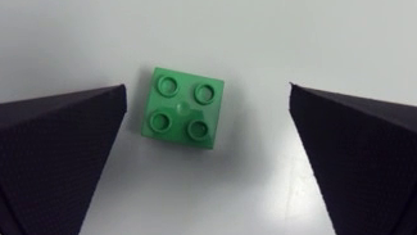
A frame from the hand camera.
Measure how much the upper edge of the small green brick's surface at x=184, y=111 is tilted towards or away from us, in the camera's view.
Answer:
away by 2°
